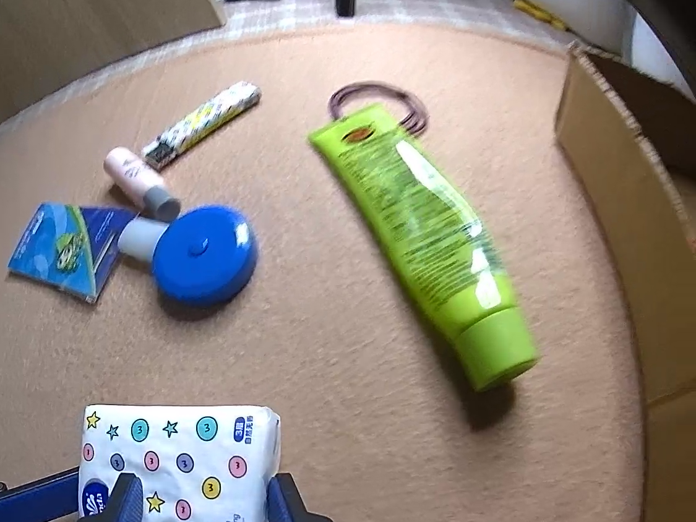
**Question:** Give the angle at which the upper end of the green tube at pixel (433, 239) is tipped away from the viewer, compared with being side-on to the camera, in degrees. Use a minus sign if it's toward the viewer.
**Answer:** 39

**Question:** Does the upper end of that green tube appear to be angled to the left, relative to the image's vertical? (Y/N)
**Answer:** Y

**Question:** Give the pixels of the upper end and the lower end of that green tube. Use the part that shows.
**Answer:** (335, 114) and (506, 382)

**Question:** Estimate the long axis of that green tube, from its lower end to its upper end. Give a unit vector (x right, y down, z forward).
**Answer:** (-0.34, -0.73, 0.59)

